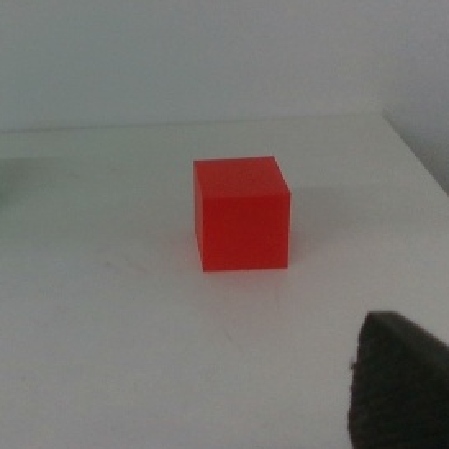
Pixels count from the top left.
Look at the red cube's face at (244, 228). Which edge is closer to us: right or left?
left
